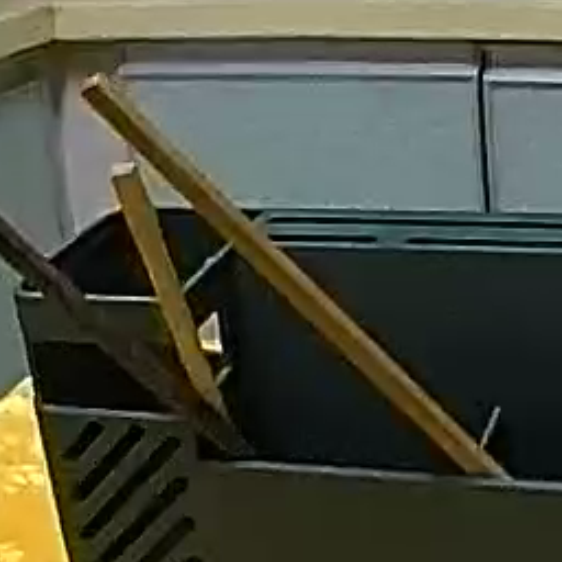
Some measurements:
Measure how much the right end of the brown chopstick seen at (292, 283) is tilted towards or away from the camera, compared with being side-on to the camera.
17° away.
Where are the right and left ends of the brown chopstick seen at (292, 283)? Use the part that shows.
(497, 485) and (88, 80)
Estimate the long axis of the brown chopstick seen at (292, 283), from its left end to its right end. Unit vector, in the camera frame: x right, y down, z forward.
[0.68, 0.67, 0.28]
